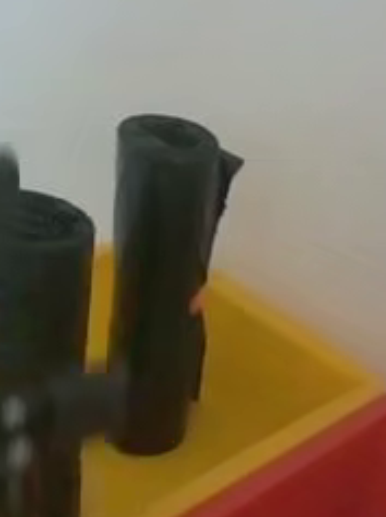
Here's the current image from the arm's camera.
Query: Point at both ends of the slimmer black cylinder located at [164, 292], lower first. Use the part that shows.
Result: [153, 456] and [175, 116]
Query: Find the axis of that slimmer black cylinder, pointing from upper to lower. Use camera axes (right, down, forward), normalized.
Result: x=-0.08, y=0.87, z=0.48
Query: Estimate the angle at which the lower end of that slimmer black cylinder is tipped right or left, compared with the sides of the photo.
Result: 4 degrees left
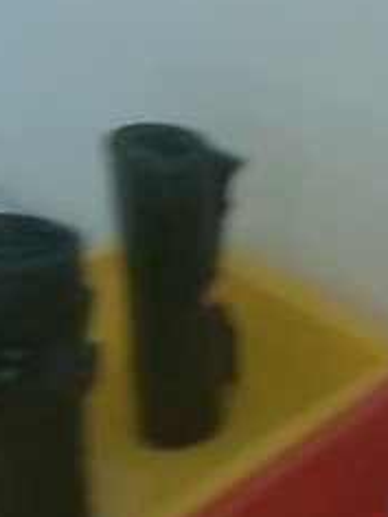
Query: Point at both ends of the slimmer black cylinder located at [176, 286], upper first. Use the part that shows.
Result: [169, 124] and [185, 446]
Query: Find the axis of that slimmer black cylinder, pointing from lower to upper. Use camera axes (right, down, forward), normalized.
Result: x=-0.02, y=-0.84, z=-0.54
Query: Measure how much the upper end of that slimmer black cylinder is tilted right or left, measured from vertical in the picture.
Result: 3 degrees left
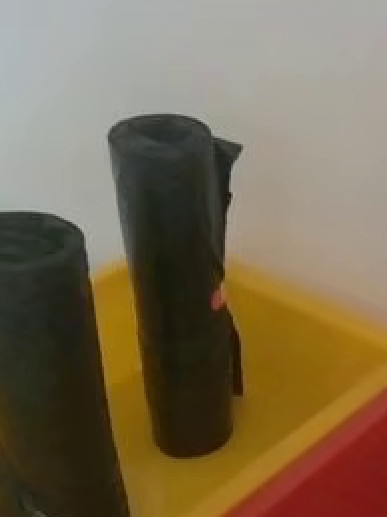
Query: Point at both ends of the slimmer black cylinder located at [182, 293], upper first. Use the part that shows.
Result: [167, 115] and [197, 455]
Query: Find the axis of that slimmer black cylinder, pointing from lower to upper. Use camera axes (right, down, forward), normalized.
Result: x=-0.06, y=-0.88, z=-0.47
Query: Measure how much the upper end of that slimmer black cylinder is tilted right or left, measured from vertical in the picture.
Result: 5 degrees left
